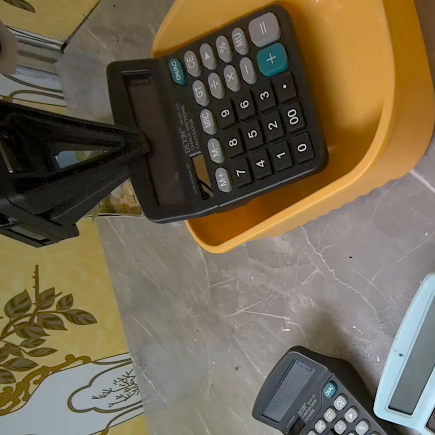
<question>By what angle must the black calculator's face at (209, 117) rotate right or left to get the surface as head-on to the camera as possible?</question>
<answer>Turn it 43° right.</answer>
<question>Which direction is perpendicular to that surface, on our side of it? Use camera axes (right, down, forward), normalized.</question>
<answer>(-0.67, -0.05, -0.74)</answer>
